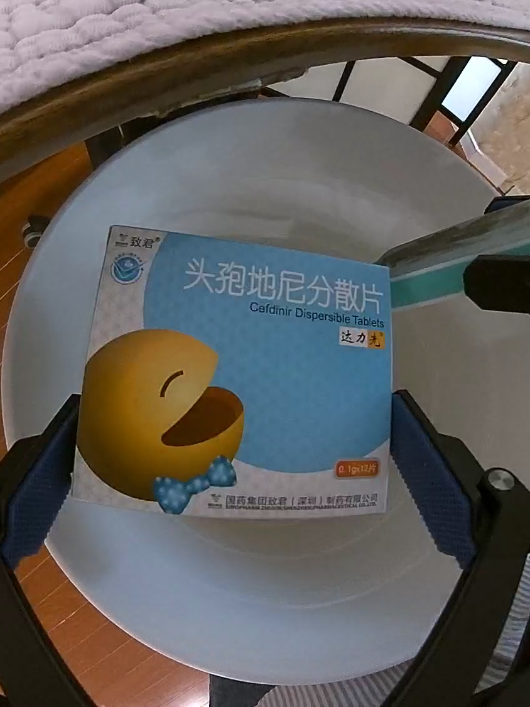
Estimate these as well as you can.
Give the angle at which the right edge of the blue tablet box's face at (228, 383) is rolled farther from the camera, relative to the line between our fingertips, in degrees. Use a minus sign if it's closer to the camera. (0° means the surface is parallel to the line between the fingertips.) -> 8
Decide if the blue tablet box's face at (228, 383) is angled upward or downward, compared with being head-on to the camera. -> up
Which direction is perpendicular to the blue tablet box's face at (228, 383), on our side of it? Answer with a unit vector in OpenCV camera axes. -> (0.22, -0.24, -0.94)
